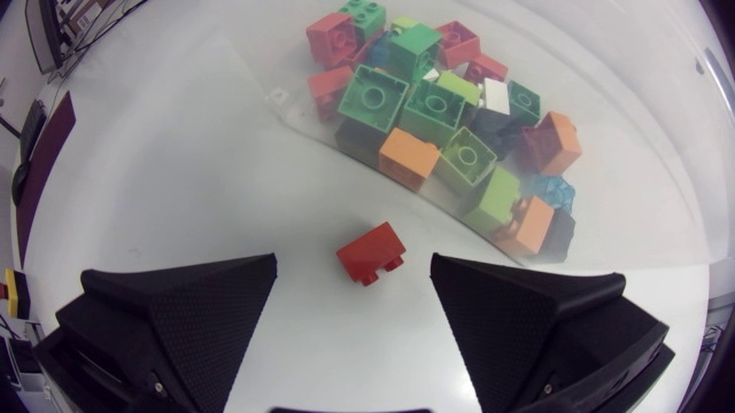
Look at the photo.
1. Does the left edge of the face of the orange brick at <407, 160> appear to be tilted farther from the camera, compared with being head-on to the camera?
Yep.
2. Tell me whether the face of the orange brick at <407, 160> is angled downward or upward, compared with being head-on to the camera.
Down.
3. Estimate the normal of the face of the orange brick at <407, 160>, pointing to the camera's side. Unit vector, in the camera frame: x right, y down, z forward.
[-0.52, 0.84, -0.15]
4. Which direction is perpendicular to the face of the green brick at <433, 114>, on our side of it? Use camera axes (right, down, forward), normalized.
[-0.53, 0.83, -0.16]
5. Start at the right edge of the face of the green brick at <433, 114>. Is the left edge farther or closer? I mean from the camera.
Farther.
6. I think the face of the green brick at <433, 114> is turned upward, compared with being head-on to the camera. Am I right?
Nope.
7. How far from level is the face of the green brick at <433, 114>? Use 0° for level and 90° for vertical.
85°.
